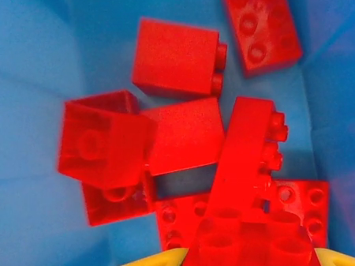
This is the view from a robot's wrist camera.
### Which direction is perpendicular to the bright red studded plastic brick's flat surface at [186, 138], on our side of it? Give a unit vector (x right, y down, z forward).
[-0.12, -0.09, -0.99]

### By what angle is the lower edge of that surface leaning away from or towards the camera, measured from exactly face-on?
Towards by 4°.

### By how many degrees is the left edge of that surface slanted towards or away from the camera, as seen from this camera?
Away by 6°.

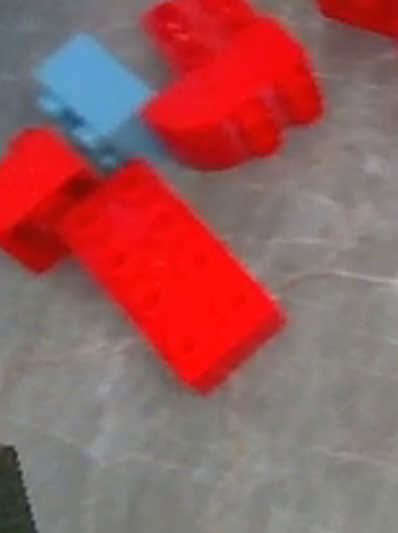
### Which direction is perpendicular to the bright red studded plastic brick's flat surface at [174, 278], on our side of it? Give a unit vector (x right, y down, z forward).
[-0.22, -0.29, -0.93]

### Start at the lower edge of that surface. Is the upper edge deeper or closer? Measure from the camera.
Deeper.

